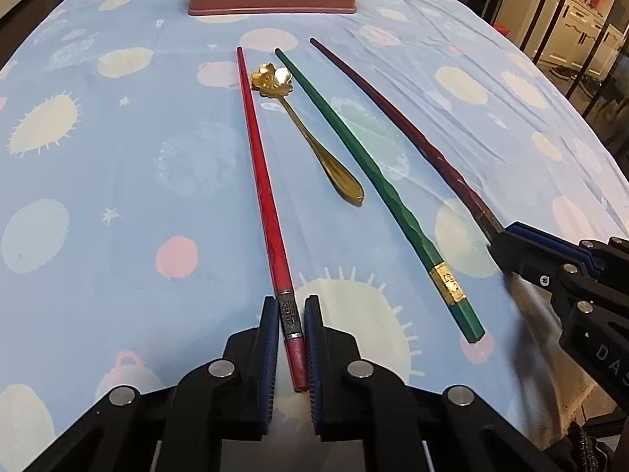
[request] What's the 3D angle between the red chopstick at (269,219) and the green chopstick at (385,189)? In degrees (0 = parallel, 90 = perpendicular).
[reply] 12°
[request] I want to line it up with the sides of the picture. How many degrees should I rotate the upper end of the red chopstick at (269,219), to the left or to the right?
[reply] turn it 11° right
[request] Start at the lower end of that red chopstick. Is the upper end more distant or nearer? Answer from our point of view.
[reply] more distant
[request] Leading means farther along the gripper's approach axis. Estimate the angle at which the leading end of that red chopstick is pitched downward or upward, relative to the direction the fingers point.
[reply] 42° up
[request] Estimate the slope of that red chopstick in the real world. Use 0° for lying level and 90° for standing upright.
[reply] 1°
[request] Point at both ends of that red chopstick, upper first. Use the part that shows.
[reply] (238,46) and (305,390)
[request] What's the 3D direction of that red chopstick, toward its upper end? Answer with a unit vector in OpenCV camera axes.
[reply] [-0.23, -0.85, 0.48]
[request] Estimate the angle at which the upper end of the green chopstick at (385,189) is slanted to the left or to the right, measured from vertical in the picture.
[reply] 35° left
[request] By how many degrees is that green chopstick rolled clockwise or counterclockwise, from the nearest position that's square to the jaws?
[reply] 32° CCW
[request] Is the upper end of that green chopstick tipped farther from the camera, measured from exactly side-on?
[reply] yes
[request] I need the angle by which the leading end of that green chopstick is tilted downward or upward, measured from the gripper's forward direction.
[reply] 42° up
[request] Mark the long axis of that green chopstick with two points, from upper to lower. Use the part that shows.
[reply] (275,49) and (478,340)
